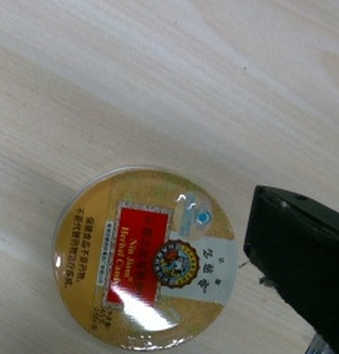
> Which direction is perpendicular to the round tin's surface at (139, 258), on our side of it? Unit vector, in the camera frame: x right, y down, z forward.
[0.30, 0.02, -0.95]
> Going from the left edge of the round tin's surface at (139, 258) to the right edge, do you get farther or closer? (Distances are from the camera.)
farther
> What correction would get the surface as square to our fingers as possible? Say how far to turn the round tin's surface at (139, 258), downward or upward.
turn it downward by 17°
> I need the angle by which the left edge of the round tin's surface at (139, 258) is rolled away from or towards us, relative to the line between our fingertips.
0°
